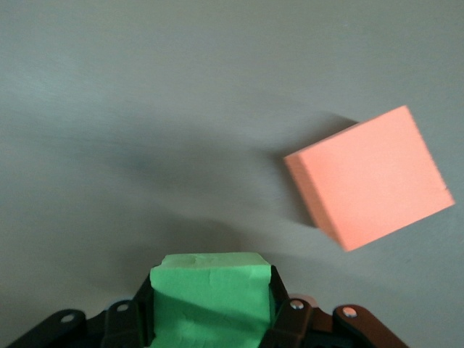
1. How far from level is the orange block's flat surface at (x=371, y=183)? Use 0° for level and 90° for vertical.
1°.
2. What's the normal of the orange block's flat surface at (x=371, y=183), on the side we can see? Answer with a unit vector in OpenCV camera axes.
(-0.07, 0.00, -1.00)
